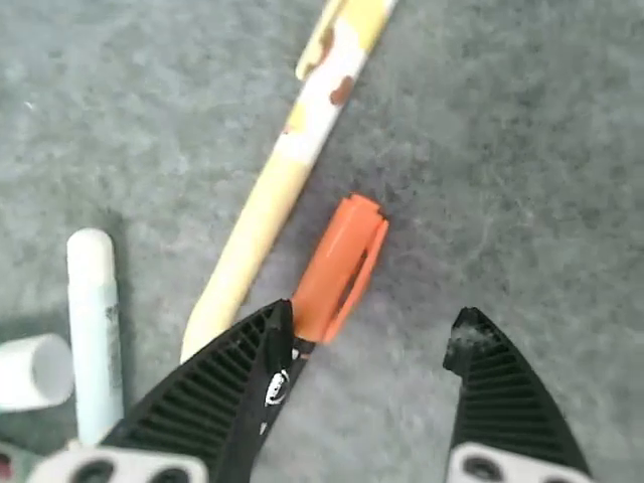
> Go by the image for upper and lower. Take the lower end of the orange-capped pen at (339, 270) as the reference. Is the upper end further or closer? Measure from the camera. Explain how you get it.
Ends: upper (374, 201); lower (305, 340)
Axis, lower to upper (right, down, forward): [0.43, -0.89, -0.14]
Result: closer
